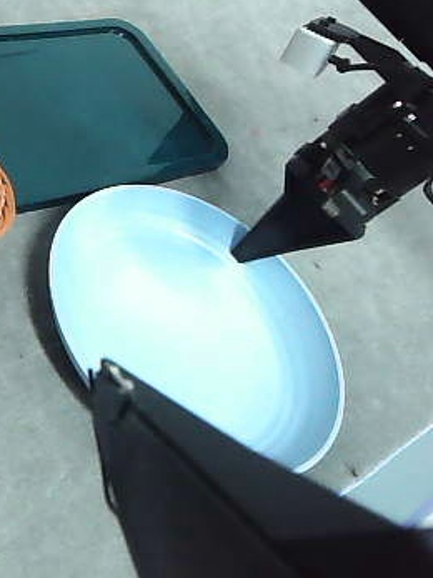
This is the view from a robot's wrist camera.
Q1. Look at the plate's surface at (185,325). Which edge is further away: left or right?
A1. the right edge

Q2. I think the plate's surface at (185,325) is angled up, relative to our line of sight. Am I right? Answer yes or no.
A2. yes

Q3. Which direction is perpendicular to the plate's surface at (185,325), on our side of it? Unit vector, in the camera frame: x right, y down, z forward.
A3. [0.59, -0.51, -0.62]

